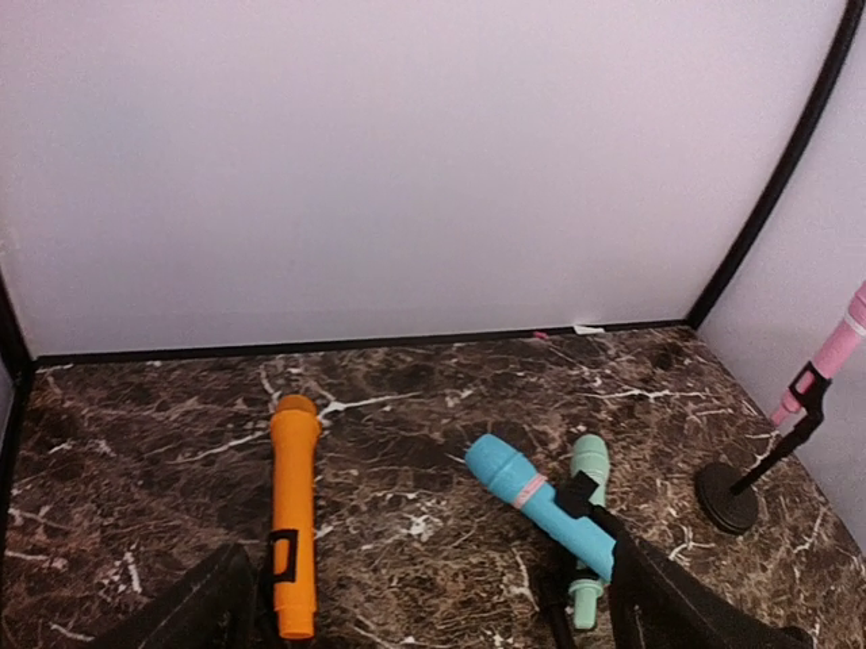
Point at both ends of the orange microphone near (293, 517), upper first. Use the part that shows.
(296, 395) and (296, 639)
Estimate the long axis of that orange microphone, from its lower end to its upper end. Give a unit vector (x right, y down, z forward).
[-0.17, -0.63, 0.76]
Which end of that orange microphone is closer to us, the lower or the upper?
lower
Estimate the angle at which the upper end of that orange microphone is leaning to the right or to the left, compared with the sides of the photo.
0°
